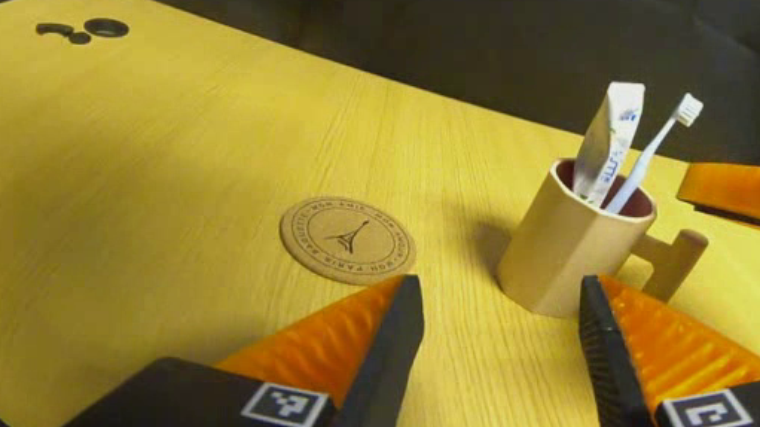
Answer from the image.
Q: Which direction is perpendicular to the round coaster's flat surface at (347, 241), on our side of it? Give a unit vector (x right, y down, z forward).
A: (0.29, -0.72, -0.64)
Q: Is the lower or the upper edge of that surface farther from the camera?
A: The upper edge.
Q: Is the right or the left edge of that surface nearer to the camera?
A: The left edge.
